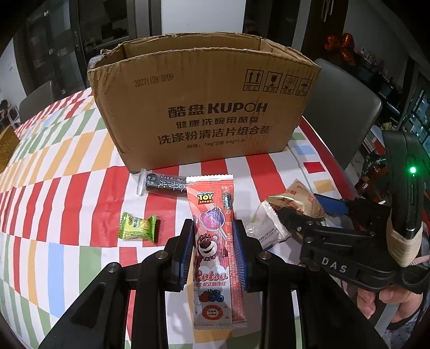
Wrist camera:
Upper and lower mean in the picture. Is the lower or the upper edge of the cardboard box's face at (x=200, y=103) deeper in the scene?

lower

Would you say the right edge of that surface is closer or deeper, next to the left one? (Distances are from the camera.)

deeper

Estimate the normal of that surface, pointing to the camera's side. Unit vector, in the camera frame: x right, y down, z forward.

(0.22, 0.82, -0.52)

